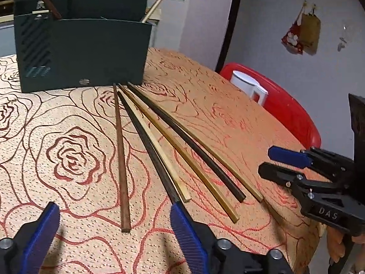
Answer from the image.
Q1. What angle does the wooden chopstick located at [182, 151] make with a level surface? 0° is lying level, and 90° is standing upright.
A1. 0°

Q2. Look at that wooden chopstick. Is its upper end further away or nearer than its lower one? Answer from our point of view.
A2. Further away

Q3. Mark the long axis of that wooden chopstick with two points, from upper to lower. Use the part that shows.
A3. [120, 86] and [237, 221]

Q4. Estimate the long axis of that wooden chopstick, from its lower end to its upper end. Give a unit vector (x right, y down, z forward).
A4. (-0.60, -0.62, 0.51)

